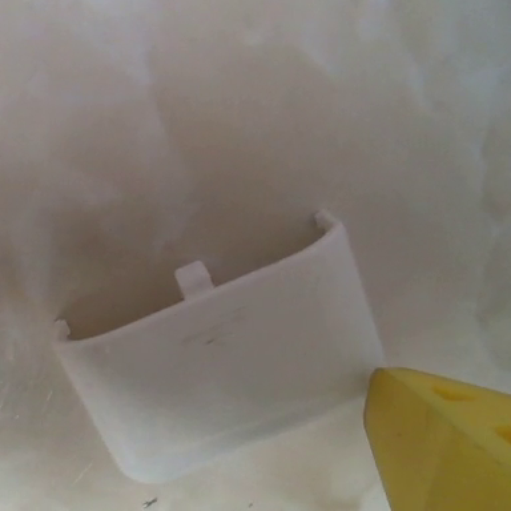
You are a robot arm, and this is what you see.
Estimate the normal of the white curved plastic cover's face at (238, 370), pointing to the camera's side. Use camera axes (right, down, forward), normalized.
x=0.30, y=0.35, z=-0.89

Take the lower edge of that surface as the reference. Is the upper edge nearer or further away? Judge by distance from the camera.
nearer

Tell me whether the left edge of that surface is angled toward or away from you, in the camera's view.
toward

